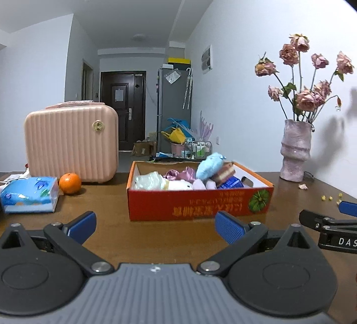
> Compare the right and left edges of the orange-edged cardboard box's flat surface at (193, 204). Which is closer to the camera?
Left
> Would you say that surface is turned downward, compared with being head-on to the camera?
Yes
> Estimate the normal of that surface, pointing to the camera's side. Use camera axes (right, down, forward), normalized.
(0.17, 0.30, -0.94)
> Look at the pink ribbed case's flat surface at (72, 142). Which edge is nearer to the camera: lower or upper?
Upper
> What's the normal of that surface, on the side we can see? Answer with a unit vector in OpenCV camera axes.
(0.23, 0.24, -0.94)
